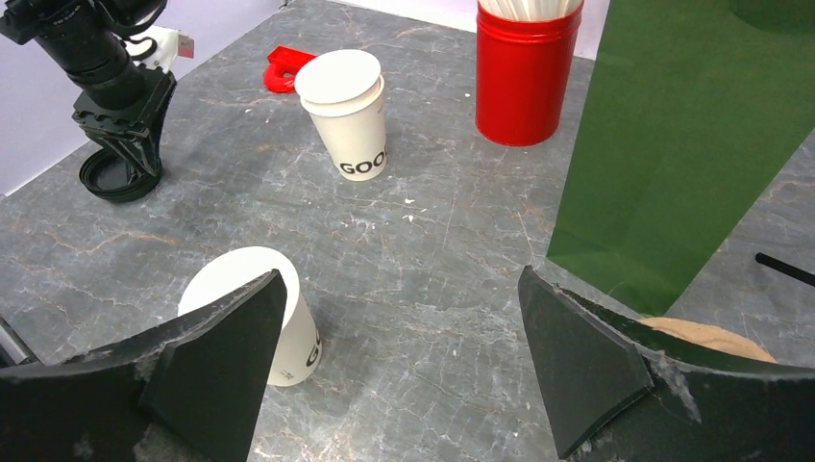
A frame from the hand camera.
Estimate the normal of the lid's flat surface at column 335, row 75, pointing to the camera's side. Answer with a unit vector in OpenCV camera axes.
[-0.12, -0.57, -0.81]

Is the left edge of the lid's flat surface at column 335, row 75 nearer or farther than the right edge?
Farther.

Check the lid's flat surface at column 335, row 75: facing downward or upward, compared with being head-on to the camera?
Upward.

